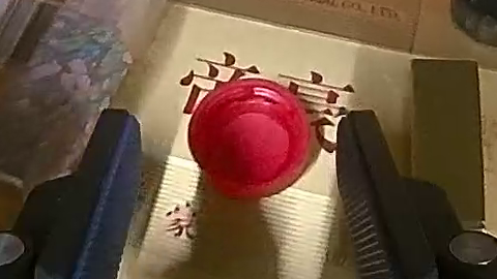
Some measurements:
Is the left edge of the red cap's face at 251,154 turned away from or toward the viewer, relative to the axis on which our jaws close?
Away from the viewer
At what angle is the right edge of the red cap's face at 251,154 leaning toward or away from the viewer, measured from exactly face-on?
Toward the viewer by 9°
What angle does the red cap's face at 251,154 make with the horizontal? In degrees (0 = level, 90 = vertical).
13°
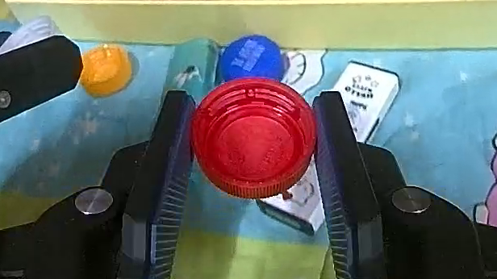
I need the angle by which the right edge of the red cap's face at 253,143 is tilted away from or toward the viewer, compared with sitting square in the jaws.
Toward the viewer by 3°
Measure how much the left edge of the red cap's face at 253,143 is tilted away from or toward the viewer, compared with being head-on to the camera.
Away from the viewer by 3°
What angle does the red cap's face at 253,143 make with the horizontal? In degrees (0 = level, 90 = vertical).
24°
